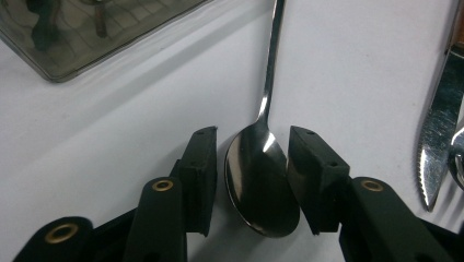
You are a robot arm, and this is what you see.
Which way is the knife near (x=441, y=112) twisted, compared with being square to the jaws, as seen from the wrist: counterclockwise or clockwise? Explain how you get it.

Ends: upper (x=461, y=1); lower (x=425, y=210)
Axis, lower to upper (right, down, forward): x=0.45, y=-0.82, z=0.36
Fingers: x=0.00, y=-0.30, z=0.95
Result: clockwise

